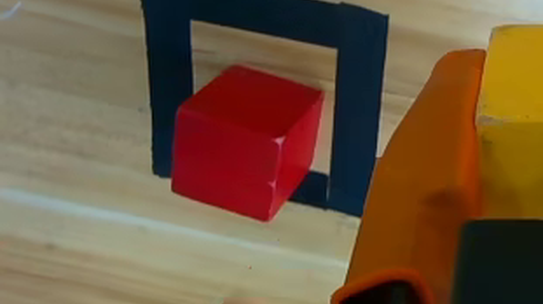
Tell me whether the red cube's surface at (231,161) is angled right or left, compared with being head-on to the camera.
left
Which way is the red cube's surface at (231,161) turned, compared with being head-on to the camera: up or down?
down
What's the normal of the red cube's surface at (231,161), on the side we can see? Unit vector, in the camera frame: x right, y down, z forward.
[-0.44, 0.48, -0.76]
